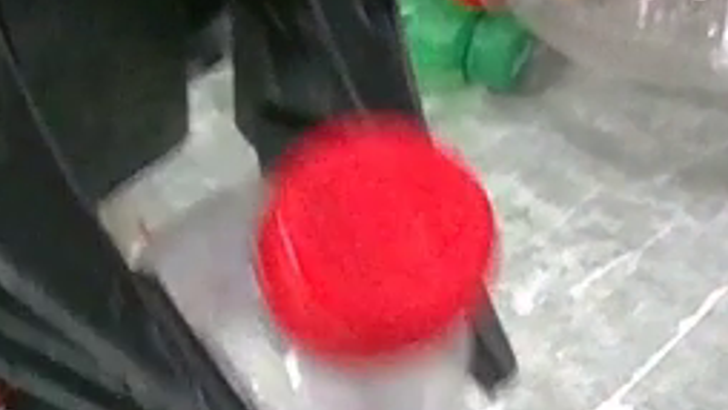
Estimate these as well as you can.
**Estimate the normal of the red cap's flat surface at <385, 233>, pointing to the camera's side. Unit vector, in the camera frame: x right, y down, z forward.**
(0.11, -0.41, -0.91)

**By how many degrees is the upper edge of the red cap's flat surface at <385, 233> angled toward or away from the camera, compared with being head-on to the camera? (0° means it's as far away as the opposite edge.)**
23 degrees away.

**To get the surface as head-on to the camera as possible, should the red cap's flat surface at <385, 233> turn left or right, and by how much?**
Turn it 8 degrees left.

